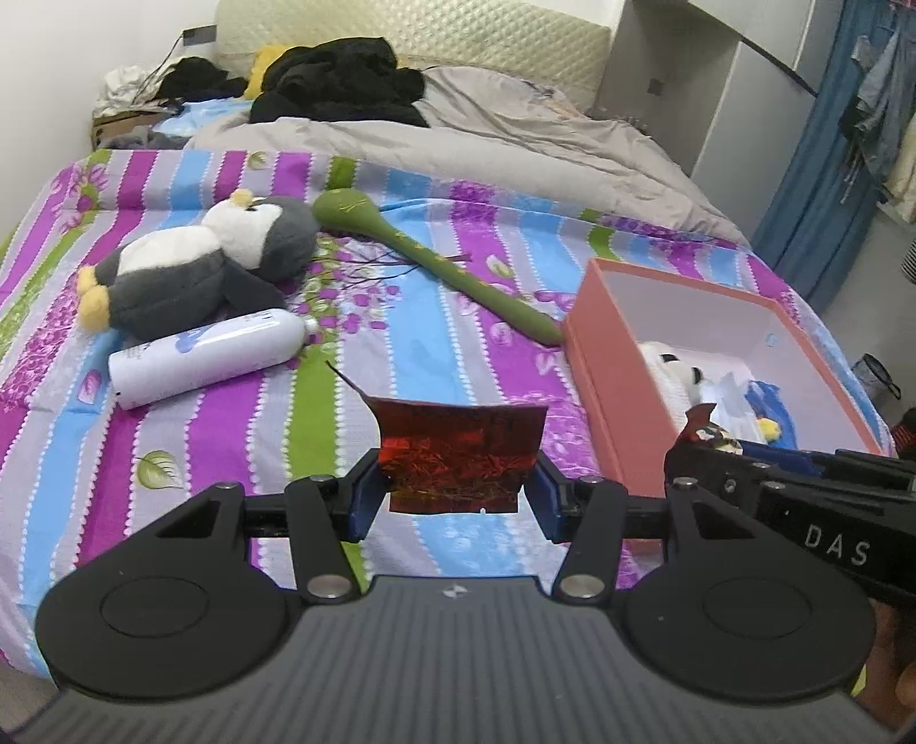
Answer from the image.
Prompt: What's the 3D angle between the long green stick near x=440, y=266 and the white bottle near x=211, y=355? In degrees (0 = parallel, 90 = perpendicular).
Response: 77°

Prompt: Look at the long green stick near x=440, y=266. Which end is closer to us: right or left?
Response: The right end

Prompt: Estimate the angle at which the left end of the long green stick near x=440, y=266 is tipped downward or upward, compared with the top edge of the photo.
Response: 31° upward

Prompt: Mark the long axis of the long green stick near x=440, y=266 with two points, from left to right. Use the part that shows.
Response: x=317, y=195 and x=561, y=343

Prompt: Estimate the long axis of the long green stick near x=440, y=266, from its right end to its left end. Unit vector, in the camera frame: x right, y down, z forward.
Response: (-0.78, -0.56, 0.29)

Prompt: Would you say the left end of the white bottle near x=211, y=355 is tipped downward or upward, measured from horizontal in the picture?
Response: Downward

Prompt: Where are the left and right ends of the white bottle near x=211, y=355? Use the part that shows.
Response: x=111, y=388 and x=314, y=326

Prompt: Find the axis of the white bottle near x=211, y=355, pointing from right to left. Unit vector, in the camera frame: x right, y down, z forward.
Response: (-0.73, 0.29, -0.61)

